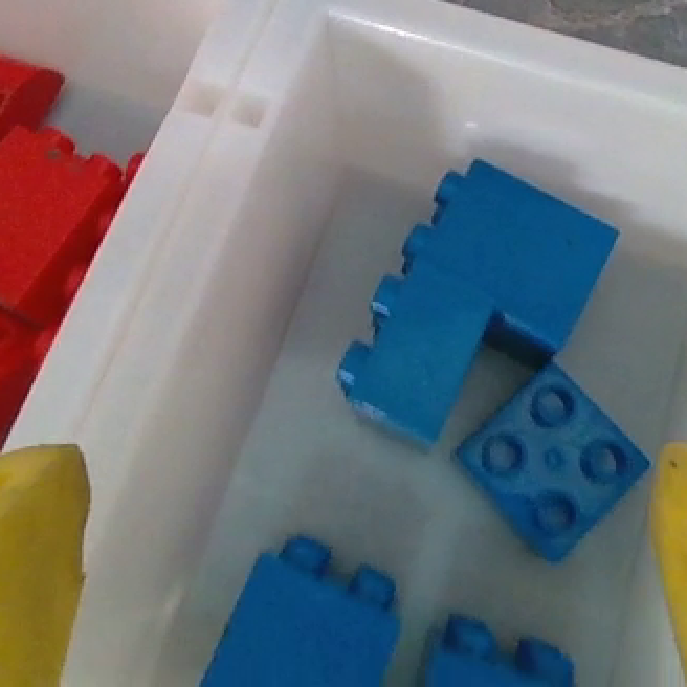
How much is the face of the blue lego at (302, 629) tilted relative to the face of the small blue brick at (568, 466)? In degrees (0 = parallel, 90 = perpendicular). 2 degrees
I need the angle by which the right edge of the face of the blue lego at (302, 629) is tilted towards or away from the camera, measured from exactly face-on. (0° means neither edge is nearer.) 6 degrees towards the camera
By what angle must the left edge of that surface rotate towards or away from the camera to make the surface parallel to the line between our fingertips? Turn it 2 degrees towards the camera
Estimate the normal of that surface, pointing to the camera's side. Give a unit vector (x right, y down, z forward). (-0.07, -0.19, -0.98)
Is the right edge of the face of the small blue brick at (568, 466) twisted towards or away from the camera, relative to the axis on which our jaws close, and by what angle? 1 degree towards the camera
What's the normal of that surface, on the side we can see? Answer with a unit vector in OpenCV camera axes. (-0.04, -0.22, -0.97)
